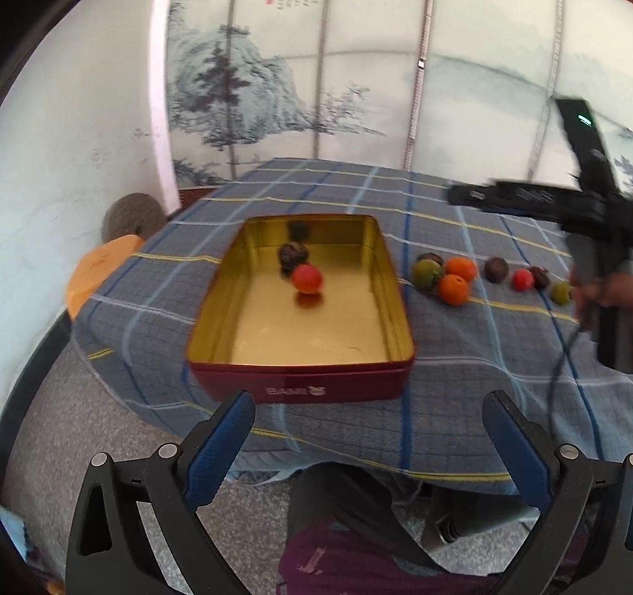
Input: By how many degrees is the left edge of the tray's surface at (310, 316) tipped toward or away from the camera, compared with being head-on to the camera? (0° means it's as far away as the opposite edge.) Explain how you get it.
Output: Normal (right, down, forward): x=-0.03, y=-0.74, z=-0.67
Result: Away by 4°.
